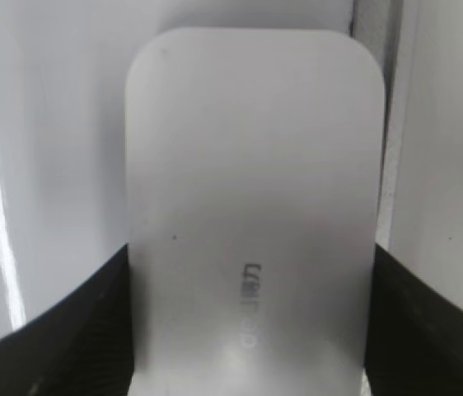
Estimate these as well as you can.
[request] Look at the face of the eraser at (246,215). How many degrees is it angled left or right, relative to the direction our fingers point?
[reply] 0°.
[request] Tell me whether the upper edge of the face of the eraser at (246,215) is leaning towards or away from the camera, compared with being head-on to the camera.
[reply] Towards.
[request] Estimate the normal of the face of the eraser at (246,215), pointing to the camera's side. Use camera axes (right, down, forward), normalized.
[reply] (-0.03, 0.18, -0.98)
